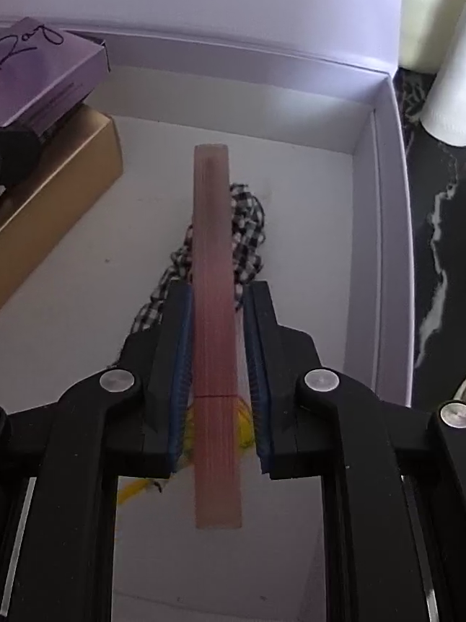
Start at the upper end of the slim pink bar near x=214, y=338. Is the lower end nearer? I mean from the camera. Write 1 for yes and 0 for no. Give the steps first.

Ends: lower x=219, y=528; upper x=210, y=145
Axis, upper to lower (right, down, forward): [0.04, 0.94, -0.33]
Result: 1

